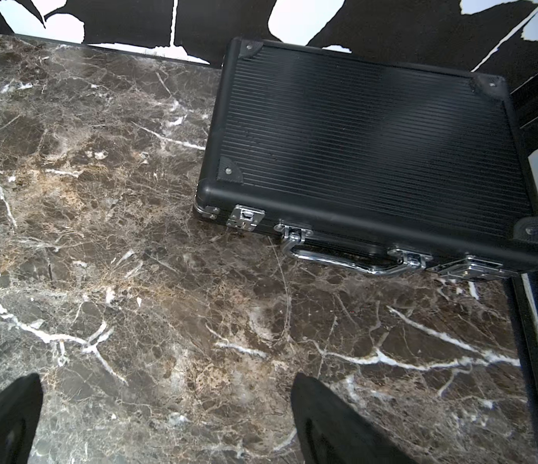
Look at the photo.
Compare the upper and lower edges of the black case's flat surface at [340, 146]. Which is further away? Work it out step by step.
Normal (right, down, forward): (0.36, -0.36, -0.86)
Result: the upper edge
